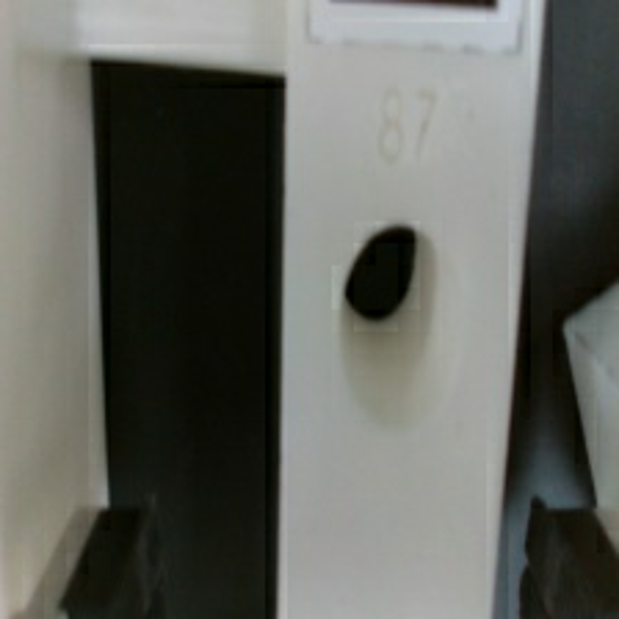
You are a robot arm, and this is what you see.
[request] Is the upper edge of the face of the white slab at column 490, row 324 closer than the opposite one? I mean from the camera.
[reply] yes
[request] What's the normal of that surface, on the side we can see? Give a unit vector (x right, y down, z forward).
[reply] (-0.05, 0.22, -0.97)
